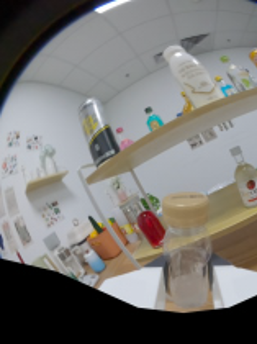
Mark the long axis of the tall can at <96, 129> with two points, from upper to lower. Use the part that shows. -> <86, 100> and <109, 159>
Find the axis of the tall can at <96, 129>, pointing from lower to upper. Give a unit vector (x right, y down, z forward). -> (-0.49, -0.87, 0.08)
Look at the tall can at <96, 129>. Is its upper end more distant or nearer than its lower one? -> More distant.
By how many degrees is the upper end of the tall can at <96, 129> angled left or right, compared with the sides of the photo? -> 22 degrees left.
